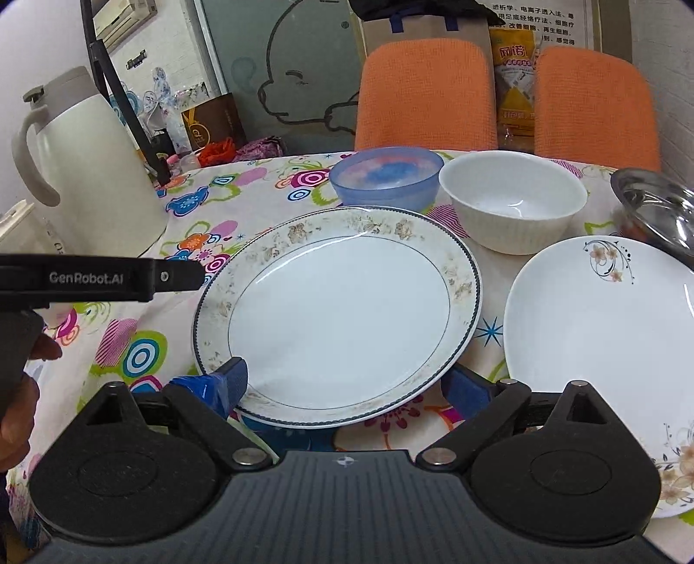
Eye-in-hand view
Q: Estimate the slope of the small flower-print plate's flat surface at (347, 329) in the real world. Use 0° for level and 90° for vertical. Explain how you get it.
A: Normal (right, down, forward): (-0.22, -0.77, -0.61)
Up: (-0.19, -0.73, -0.66)
Result: 4 degrees
